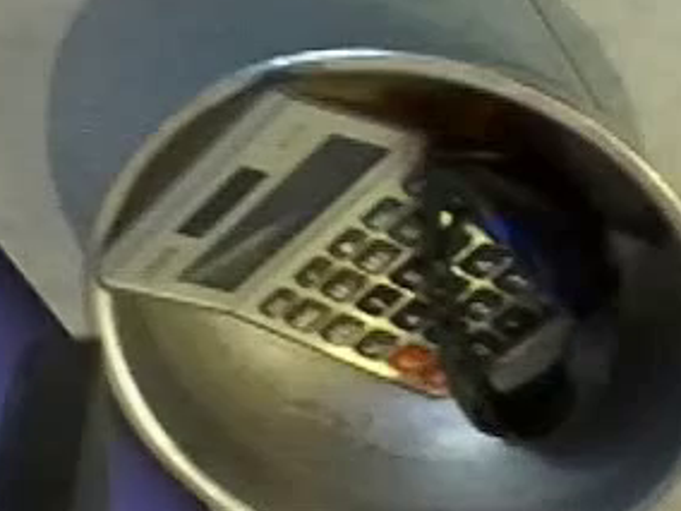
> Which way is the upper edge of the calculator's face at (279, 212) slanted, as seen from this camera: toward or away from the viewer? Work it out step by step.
Normal (right, down, forward): (0.18, 0.82, -0.55)
Result: toward
